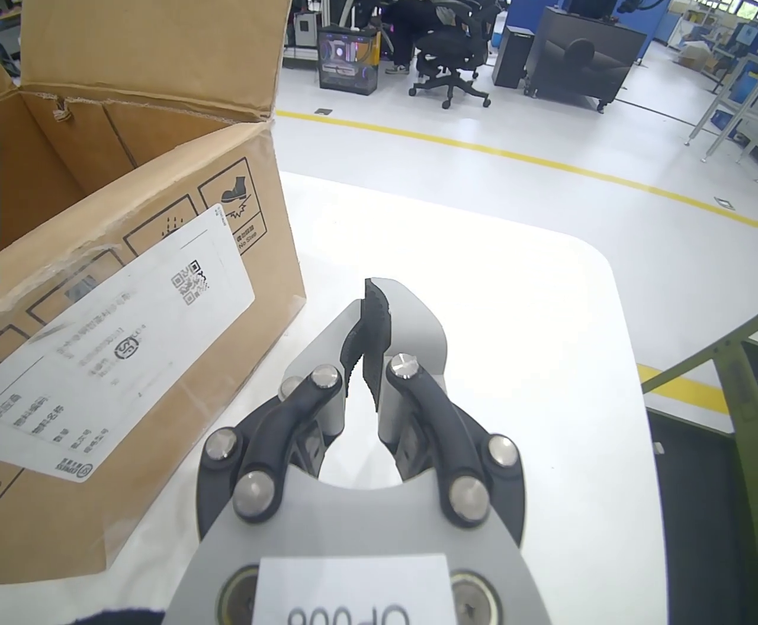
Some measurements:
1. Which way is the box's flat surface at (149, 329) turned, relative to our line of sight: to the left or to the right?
right
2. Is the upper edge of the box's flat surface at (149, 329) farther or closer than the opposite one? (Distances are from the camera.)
closer
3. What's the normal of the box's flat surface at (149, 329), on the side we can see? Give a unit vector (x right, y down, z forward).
[0.90, 0.39, -0.20]
